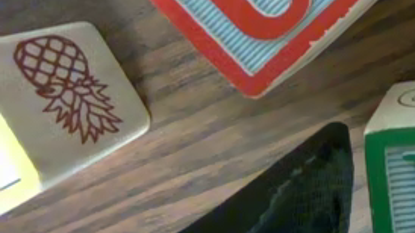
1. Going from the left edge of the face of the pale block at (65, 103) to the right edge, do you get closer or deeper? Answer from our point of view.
deeper
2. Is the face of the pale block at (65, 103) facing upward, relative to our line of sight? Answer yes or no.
yes
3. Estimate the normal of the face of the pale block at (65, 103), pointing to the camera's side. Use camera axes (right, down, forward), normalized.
[0.72, -0.40, -0.56]
